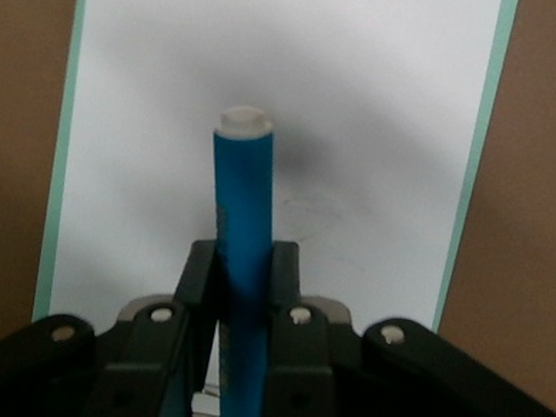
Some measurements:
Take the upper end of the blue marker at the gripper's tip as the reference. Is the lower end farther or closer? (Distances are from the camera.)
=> Farther
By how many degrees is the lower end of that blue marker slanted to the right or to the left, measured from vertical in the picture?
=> 1° right
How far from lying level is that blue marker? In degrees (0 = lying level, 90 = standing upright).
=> 11°
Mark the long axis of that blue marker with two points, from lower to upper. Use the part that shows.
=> <248, 416> and <241, 107>
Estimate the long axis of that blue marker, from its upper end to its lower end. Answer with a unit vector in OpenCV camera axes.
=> x=0.00, y=0.86, z=0.51
